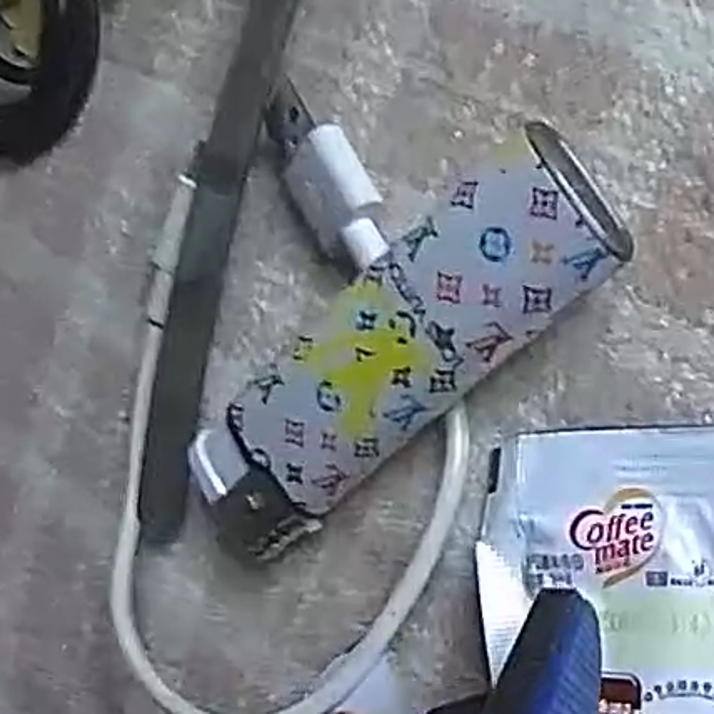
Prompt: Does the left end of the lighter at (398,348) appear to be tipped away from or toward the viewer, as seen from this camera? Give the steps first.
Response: Ends: left (211,529); right (593,175)
Axis, right to left (right, down, forward): [-0.65, 0.60, 0.46]
Result: Away

